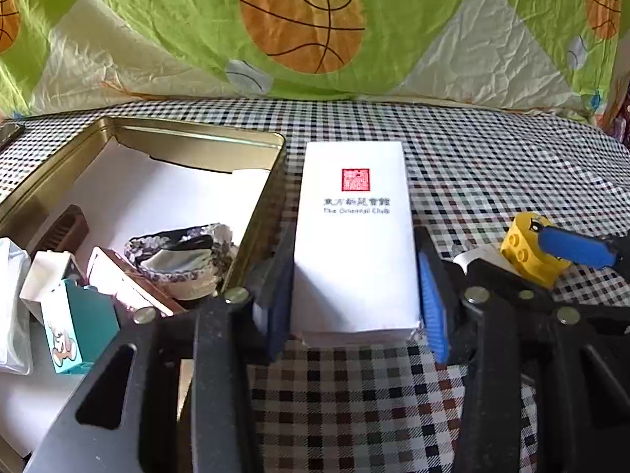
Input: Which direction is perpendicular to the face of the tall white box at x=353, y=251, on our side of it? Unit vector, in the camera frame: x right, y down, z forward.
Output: x=-0.11, y=-0.40, z=-0.91
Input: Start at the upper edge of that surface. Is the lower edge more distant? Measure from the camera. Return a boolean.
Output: false
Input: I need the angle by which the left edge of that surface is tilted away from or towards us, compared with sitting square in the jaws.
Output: 1° away
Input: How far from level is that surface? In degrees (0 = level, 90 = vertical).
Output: 21°
